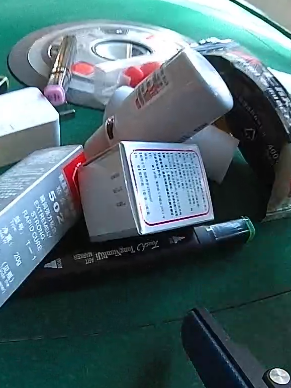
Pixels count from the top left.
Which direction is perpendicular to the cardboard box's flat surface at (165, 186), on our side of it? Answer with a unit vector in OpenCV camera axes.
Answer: x=0.67, y=-0.22, z=-0.71
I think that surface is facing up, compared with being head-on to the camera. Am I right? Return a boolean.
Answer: True
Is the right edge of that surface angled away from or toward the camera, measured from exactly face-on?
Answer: Away from the camera
